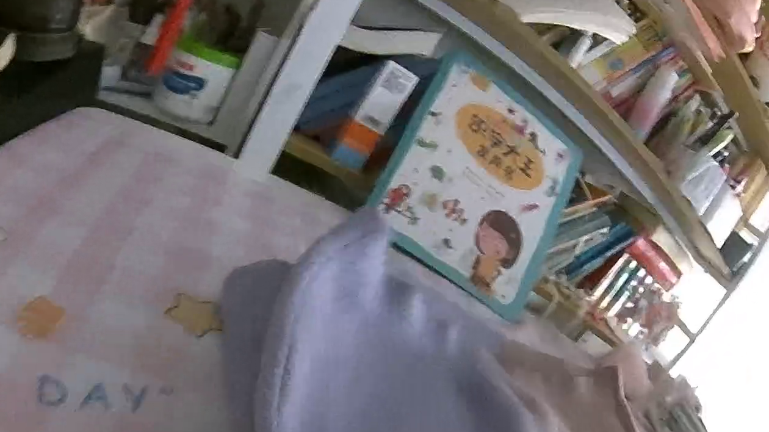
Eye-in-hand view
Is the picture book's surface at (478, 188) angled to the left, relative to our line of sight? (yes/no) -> No.
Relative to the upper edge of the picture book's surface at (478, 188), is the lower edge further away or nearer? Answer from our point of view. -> Nearer.
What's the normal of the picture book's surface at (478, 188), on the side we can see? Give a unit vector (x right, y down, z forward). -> (0.34, -0.13, -0.93)
